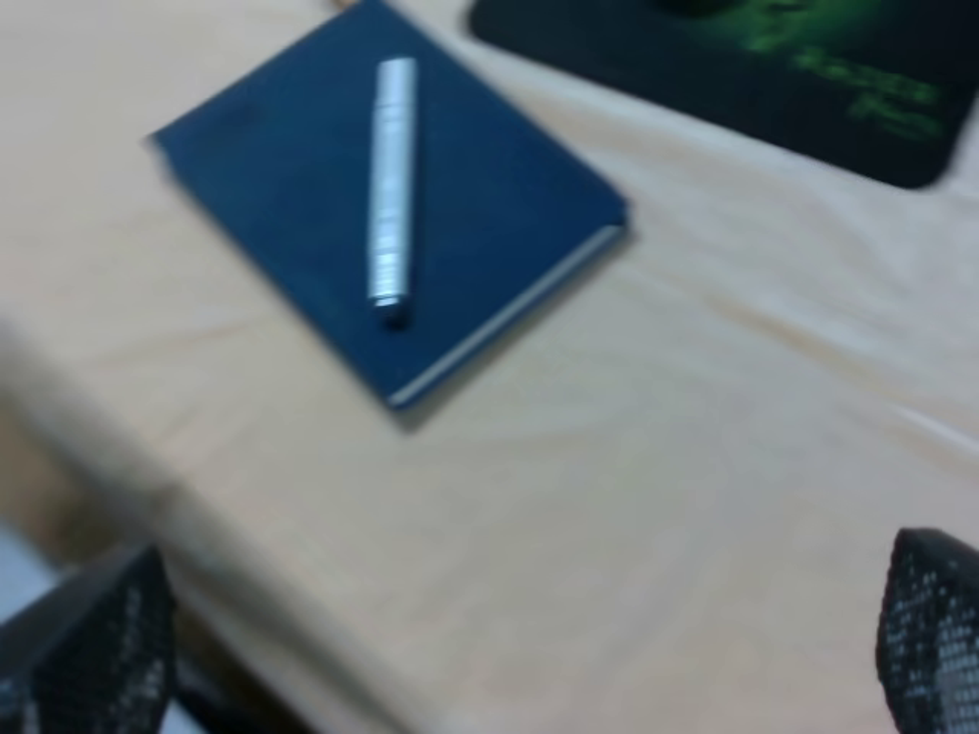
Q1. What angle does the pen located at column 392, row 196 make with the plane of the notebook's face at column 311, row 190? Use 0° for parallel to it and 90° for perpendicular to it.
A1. 2 degrees

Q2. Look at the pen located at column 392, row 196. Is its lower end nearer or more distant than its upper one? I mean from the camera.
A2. nearer

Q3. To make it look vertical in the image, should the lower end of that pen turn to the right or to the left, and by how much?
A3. turn it 2 degrees right

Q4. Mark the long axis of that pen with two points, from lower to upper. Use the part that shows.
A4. column 387, row 326 and column 396, row 57

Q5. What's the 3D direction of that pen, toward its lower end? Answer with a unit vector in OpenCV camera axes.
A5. (0.02, 0.86, -0.50)

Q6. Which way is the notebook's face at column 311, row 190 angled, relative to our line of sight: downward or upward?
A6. up

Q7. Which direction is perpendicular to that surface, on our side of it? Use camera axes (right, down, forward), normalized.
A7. (-0.06, -0.46, -0.88)

